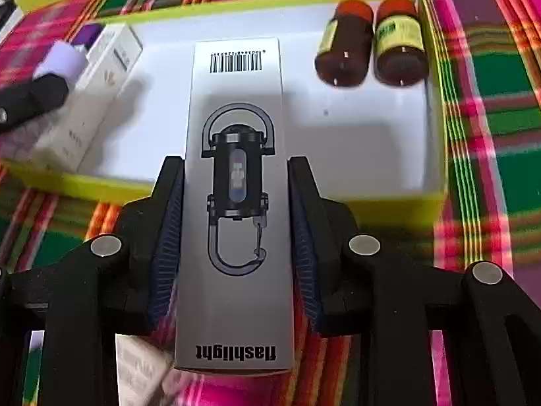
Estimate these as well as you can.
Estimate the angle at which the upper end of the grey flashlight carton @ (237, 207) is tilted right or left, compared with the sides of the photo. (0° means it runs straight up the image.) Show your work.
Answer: Ends: upper (241, 37); lower (233, 374)
Result: Right by 1 deg
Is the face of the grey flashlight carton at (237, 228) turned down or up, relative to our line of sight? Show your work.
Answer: Normal (right, down, forward): (-0.01, -0.31, -0.95)
Result: Up
